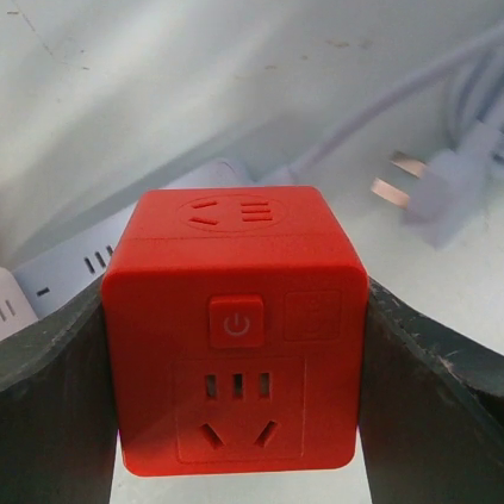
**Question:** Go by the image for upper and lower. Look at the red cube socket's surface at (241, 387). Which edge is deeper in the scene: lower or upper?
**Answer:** Lower.

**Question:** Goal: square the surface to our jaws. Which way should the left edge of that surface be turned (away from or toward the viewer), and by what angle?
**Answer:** Turn it away from the viewer by 2°.

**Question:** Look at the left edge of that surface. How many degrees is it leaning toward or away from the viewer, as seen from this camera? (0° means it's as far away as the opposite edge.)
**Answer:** Toward by 3°.

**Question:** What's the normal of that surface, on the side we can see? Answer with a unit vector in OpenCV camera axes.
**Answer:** (0.06, 0.34, -0.94)

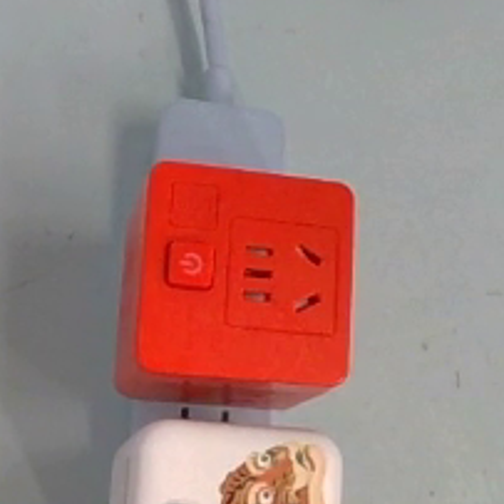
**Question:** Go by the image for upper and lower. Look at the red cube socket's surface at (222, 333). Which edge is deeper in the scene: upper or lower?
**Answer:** Upper.

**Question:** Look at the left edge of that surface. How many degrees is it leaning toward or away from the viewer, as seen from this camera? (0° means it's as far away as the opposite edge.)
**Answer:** Toward by 10°.

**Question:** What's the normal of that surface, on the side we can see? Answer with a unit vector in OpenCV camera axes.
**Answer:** (0.20, -0.24, -0.95)

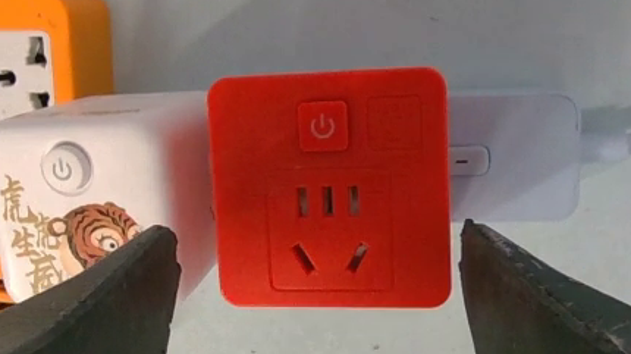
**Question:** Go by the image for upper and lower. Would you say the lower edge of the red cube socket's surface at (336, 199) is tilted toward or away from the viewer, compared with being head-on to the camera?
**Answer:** Away.

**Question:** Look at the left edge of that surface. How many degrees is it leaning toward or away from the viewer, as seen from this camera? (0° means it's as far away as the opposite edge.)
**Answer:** Away by 9°.

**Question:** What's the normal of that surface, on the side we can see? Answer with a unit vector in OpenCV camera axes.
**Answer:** (-0.18, 0.16, -0.97)

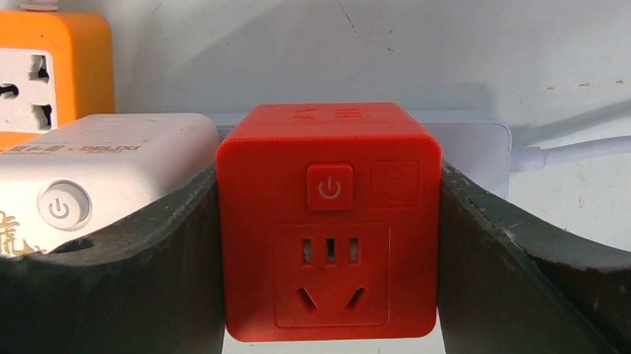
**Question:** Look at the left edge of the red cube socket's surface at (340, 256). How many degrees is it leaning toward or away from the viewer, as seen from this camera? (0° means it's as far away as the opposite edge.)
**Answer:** Toward by 3°.

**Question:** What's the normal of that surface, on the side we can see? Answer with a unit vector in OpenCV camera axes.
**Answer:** (-0.01, 0.26, -0.96)

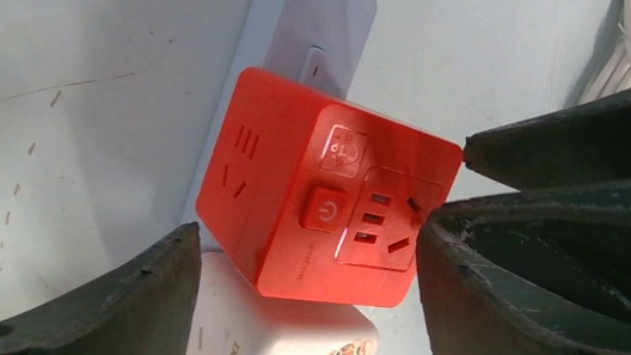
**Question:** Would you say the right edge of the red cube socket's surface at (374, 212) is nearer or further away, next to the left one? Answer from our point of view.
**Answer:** Further away.

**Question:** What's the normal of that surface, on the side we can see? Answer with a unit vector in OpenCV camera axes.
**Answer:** (0.47, 0.31, -0.82)

